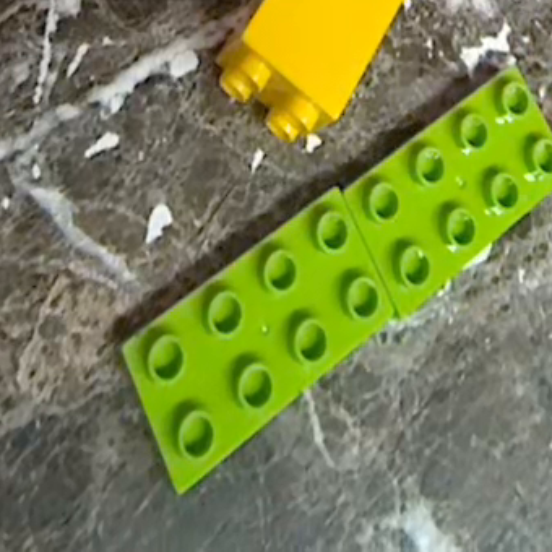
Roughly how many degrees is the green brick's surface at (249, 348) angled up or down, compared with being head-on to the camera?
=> 2° up
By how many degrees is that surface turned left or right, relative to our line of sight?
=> 13° right
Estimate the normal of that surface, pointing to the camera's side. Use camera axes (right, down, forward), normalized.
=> [0.25, -0.07, -0.97]
